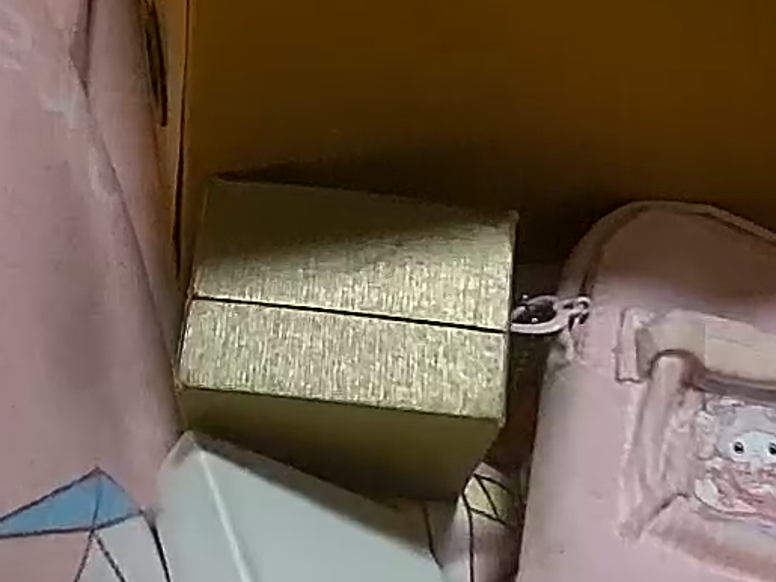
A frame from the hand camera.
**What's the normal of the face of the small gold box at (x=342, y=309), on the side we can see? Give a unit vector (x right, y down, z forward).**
(0.11, -0.38, -0.92)

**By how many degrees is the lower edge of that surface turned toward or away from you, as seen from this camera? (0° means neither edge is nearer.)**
Toward by 22 degrees

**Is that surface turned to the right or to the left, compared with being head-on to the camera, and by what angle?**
Right by 4 degrees

